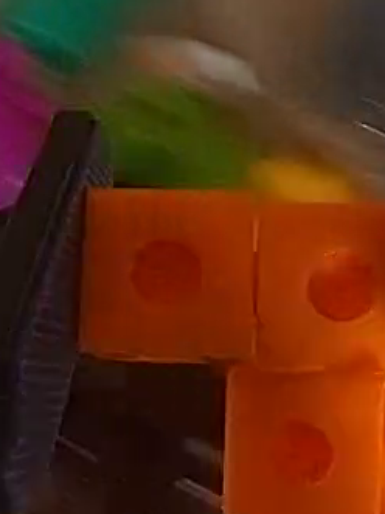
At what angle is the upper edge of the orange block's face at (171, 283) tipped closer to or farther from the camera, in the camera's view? 4° farther from the camera
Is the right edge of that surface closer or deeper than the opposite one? Closer
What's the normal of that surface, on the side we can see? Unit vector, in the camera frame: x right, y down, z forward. [-0.25, -0.09, -0.96]
